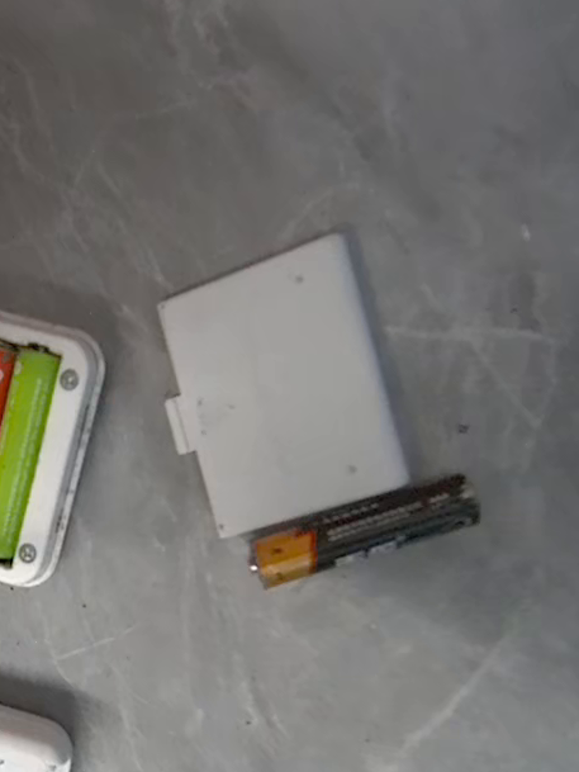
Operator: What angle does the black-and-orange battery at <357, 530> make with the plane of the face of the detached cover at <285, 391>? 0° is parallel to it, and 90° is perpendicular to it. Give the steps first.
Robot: Ends: left <250, 563>; right <475, 493>
Axis, right to left (right, down, forward): (-0.94, 0.31, -0.12)
Other normal: (0.01, -0.08, -1.00)
Result: 4 deg
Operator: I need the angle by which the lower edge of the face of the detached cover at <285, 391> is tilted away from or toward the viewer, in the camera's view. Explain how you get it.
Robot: Normal (right, down, forward): (0.01, -0.08, -1.00)
Result: 4 deg toward
